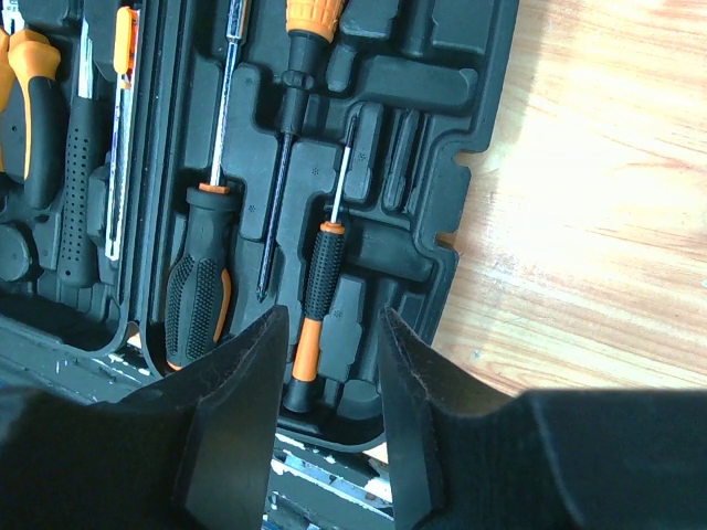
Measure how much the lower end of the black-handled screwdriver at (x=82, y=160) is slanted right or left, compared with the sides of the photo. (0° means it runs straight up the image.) 4 degrees left
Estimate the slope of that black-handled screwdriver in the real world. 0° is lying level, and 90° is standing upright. 1 degree
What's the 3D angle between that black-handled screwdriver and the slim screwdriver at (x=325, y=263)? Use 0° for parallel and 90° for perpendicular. 0 degrees
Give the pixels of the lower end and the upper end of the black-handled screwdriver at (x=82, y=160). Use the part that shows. (x=72, y=287) and (x=92, y=21)
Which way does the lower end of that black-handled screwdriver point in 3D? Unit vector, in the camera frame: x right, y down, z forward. [-0.21, 0.96, 0.21]
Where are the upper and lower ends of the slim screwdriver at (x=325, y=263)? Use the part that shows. (x=354, y=116) and (x=296, y=412)
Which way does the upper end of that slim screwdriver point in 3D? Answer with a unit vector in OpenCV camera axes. [0.20, -0.96, -0.21]
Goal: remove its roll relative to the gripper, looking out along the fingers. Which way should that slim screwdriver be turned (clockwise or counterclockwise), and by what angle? Turn it 14 degrees counterclockwise
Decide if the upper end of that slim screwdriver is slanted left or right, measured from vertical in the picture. Right
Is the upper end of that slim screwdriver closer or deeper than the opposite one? Closer
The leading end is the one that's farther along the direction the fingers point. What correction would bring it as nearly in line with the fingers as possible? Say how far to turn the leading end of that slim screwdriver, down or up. Turn it 53 degrees down
